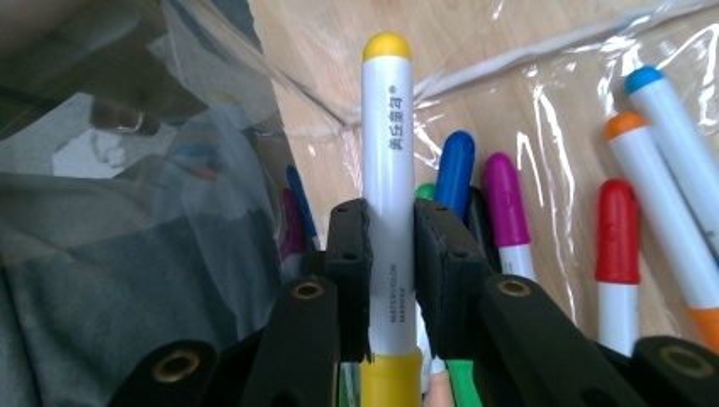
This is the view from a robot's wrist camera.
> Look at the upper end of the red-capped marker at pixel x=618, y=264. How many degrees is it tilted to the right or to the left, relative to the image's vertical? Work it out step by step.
Ends: upper x=617, y=180; lower x=618, y=353
Result: 0°.
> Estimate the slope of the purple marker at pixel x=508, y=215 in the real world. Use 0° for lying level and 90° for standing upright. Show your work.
Ends: upper x=495, y=153; lower x=521, y=280
Axis, lower to upper (right, down, forward): x=-0.12, y=-0.97, z=0.20
Up: x=-0.35, y=-0.08, z=-0.93
Result: 4°.
